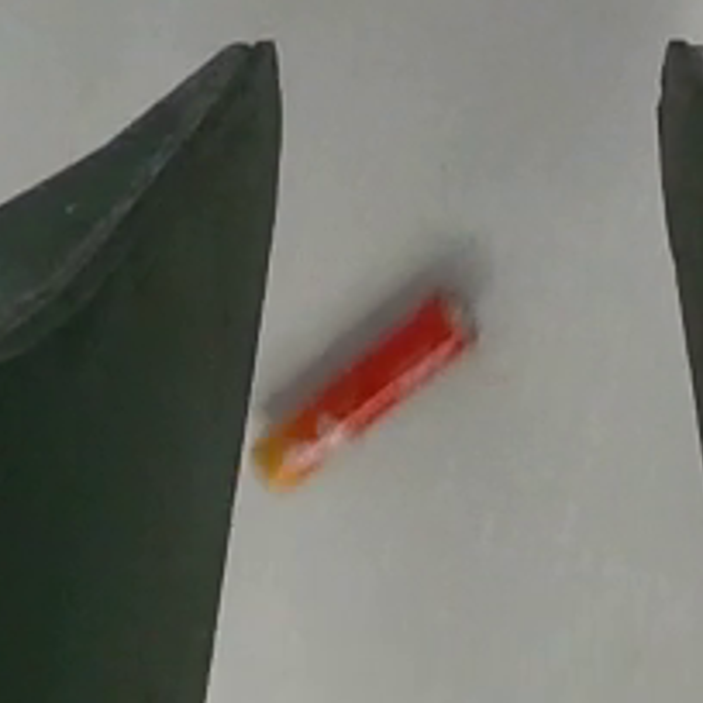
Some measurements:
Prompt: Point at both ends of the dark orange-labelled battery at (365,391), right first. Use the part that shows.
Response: (465,310) and (260,476)

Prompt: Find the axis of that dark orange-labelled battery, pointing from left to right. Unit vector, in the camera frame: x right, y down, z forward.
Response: [0.71, -0.56, -0.41]

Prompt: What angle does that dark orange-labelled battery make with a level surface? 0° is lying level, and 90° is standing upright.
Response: 2°

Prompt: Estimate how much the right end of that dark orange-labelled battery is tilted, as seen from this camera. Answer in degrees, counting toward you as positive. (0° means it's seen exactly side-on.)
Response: 25

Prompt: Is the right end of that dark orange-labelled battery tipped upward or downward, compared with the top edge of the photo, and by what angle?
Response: upward by 39°

